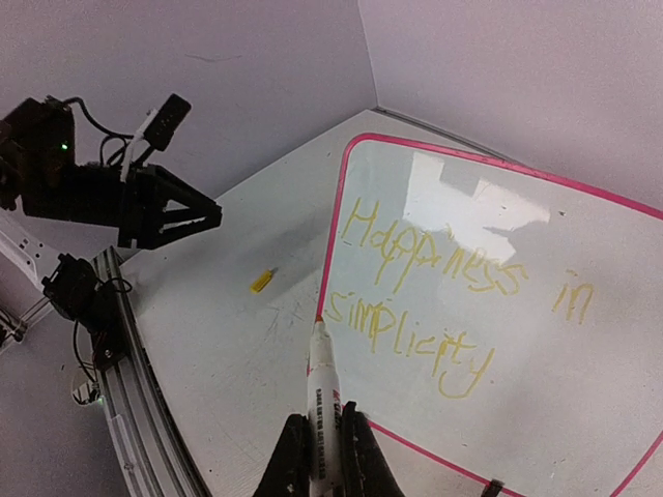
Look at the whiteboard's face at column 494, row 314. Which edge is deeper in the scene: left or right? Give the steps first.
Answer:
Normal (right, down, forward): (-0.58, 0.21, -0.79)
Result: The left edge
